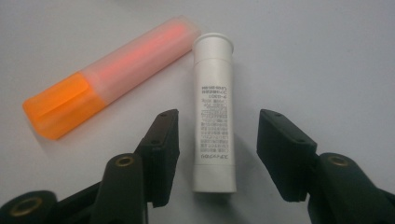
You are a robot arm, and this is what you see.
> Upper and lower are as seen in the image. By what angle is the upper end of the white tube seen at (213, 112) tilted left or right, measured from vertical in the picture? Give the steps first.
Ends: upper (211, 33); lower (215, 192)
Result: 1° left
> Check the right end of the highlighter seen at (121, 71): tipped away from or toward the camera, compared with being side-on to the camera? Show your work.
Ends: right (196, 23); left (32, 128)
Axis, left to right (right, down, forward): (0.72, -0.60, 0.34)
Result: Away from the camera
